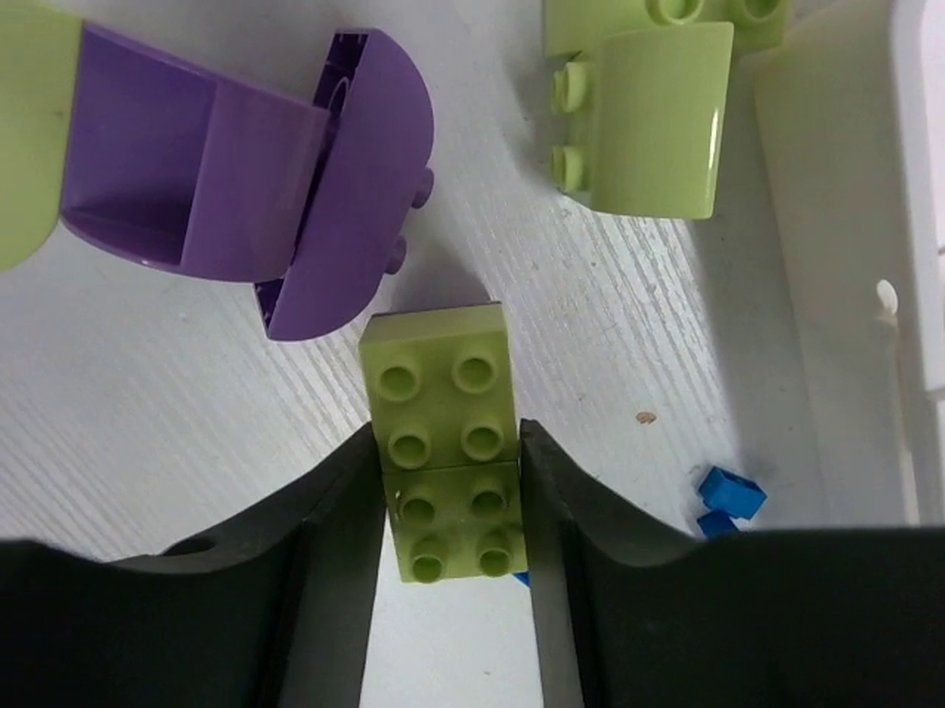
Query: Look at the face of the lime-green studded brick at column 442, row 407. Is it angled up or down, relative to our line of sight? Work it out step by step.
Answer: Normal (right, down, forward): (0.00, 0.30, -0.95)
Result: down
